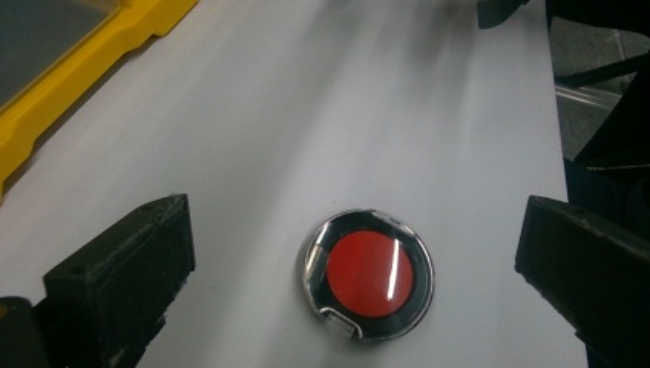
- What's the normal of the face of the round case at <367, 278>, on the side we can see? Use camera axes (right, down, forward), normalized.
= (0.08, -0.50, -0.86)
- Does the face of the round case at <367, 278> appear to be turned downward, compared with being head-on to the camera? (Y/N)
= N
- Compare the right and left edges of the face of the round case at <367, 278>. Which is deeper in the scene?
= The right edge.
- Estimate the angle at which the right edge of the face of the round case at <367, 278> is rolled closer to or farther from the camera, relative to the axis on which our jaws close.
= Farther from the camera by 5 degrees.
